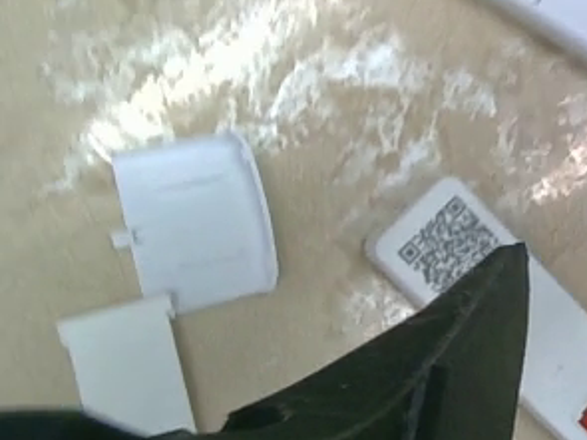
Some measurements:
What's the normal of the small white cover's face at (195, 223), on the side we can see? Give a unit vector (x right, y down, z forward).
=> x=0.07, y=-0.01, z=-1.00
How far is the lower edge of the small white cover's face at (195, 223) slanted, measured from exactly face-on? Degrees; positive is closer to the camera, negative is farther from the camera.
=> 0
